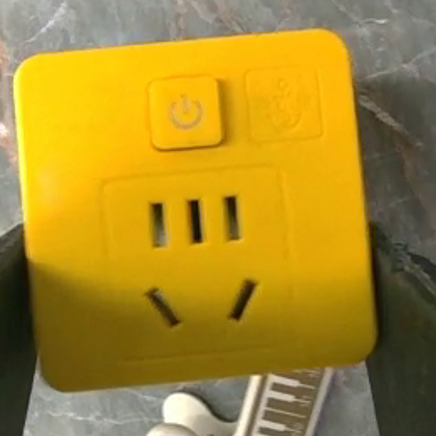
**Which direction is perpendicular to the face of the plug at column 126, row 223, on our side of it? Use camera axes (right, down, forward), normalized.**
[0.00, 0.07, -1.00]

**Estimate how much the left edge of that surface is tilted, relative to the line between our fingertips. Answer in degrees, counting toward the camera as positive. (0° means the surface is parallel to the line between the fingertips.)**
-1

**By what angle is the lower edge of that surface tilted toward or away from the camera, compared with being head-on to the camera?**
4° away

